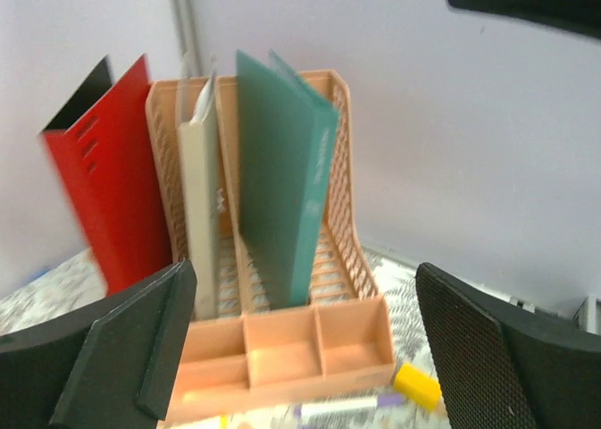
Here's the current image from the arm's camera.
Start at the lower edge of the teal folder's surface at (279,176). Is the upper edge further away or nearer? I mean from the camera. nearer
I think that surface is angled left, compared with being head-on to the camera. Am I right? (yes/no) yes
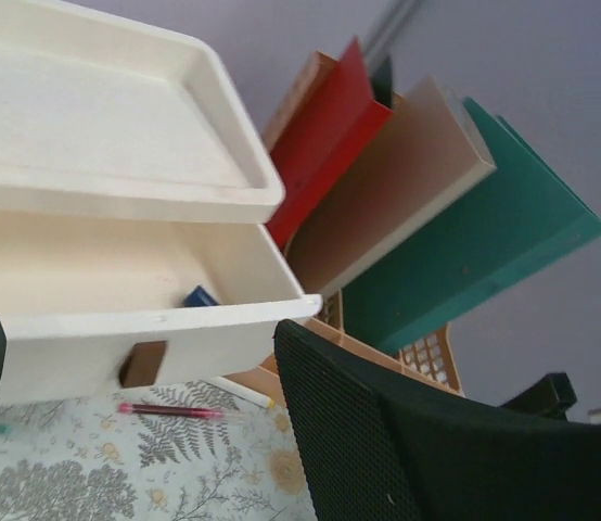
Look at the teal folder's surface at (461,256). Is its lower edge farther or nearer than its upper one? nearer
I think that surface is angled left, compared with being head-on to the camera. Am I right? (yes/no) yes
